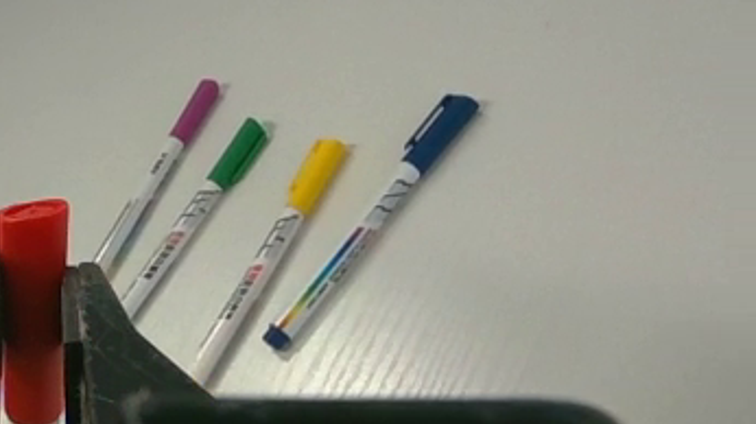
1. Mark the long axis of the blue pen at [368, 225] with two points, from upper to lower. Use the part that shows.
[467, 96] and [274, 349]
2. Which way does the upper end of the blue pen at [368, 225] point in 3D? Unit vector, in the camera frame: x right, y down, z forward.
x=0.56, y=-0.77, z=0.31
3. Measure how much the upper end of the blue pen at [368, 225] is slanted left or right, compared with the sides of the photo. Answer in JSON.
{"direction": "right", "degrees": 37}
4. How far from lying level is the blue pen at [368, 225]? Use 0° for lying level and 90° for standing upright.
0°
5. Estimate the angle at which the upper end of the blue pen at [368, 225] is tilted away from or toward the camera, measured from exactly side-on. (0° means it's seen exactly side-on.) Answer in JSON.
{"direction": "away", "degrees": 18}
